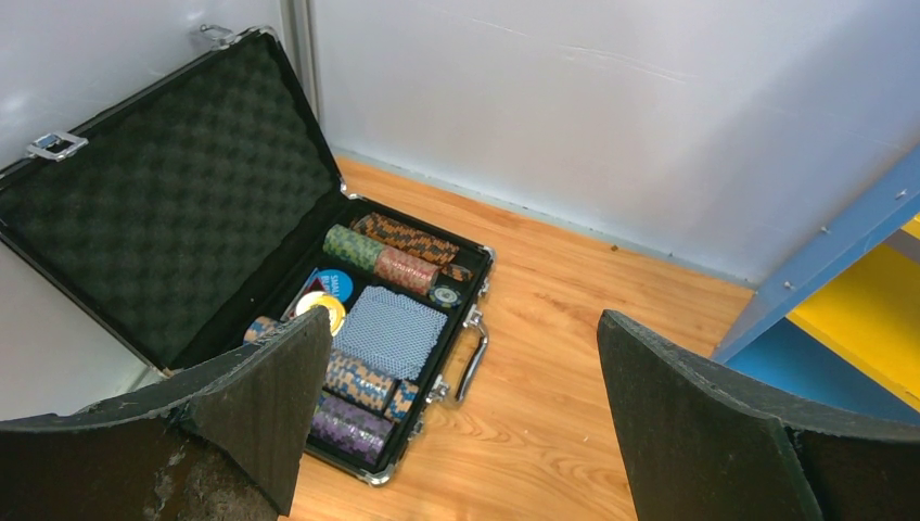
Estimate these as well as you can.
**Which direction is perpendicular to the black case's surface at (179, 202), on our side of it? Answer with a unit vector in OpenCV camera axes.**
[0.92, 0.12, -0.38]

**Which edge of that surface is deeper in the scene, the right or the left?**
Right.

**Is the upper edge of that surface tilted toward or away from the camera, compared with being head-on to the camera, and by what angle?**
4 degrees toward.

